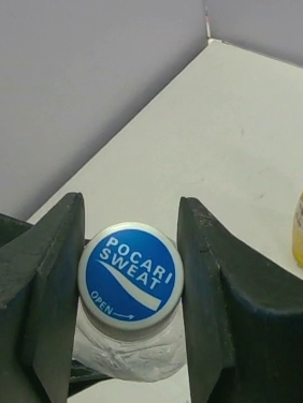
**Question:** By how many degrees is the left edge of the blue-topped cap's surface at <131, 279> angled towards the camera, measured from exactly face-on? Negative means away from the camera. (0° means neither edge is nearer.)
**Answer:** 2

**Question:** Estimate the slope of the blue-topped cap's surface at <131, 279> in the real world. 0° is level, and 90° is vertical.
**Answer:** 22 deg

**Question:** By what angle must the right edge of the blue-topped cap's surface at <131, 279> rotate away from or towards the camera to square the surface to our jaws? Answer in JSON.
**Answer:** {"turn": "towards", "degrees": 3}

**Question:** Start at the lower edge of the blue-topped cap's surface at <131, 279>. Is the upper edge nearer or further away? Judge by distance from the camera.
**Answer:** further away

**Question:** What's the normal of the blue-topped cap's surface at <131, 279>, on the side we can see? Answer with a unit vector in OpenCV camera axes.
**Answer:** [0.08, -0.31, -0.95]

